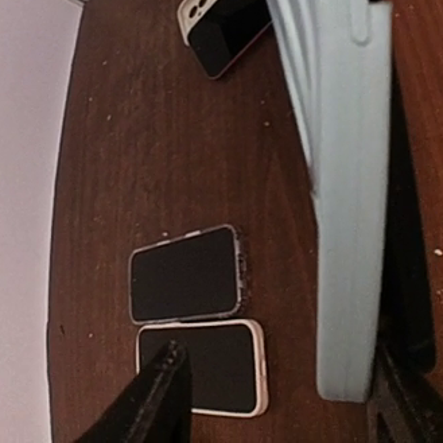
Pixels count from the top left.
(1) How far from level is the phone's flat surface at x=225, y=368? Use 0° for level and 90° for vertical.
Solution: 1 deg
